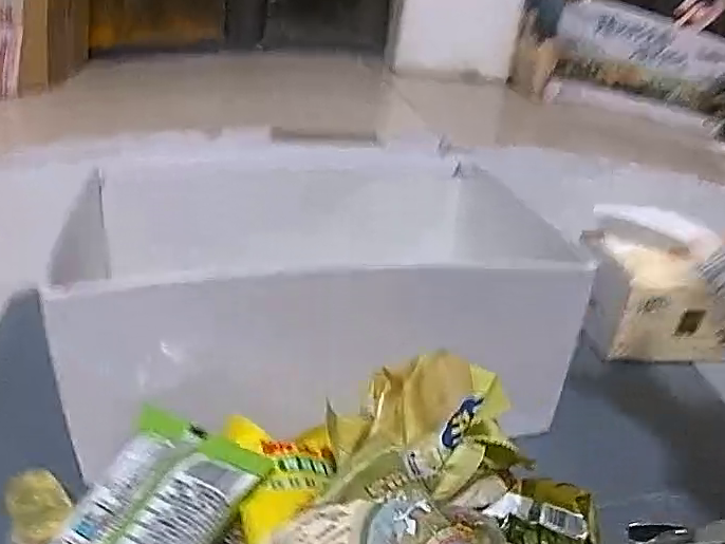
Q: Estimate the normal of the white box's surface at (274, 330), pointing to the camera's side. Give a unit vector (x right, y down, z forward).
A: x=0.23, y=0.44, z=-0.87
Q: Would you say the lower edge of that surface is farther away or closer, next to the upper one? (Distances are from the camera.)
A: Farther away.
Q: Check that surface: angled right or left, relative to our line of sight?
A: Right.
